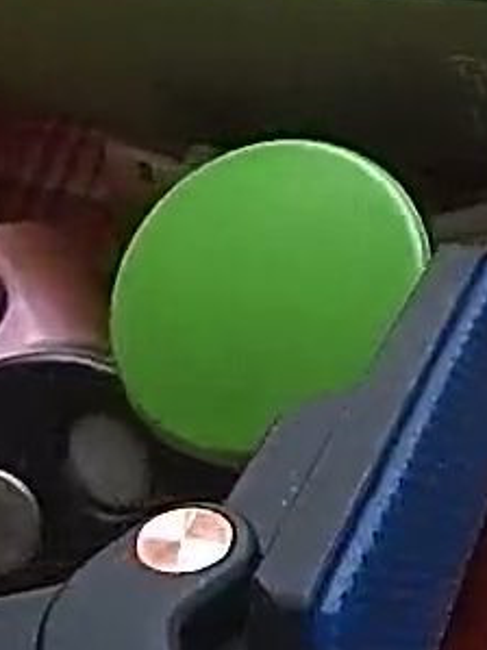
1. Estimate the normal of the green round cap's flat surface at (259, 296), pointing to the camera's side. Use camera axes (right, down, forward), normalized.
[-0.41, -0.43, -0.81]
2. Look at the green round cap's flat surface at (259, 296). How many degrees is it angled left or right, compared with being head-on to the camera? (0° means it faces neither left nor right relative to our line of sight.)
left by 26°
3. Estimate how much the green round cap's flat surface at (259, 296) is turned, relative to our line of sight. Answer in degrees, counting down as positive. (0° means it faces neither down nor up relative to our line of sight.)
-29
